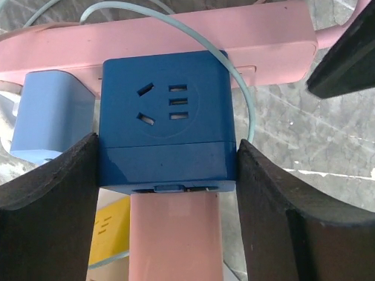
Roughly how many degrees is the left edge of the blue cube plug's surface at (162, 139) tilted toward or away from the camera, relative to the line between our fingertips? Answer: Away from the camera by 7 degrees
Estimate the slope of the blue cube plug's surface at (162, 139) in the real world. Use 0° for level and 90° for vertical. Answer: 45 degrees
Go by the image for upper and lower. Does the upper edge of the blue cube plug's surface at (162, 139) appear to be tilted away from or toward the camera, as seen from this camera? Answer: Away from the camera
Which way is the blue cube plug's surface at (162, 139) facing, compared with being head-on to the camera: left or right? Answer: Left
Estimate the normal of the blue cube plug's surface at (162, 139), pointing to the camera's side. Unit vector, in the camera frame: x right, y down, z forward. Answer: (-0.11, -0.24, -0.96)
